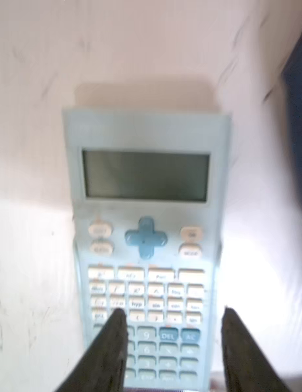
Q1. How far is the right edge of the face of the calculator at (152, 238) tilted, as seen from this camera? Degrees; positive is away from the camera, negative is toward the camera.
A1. -6

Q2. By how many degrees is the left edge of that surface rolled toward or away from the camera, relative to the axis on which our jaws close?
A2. 0°

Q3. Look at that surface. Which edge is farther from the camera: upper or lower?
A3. Lower

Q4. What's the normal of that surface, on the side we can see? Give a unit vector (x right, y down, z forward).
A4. [-0.10, 0.30, -0.95]

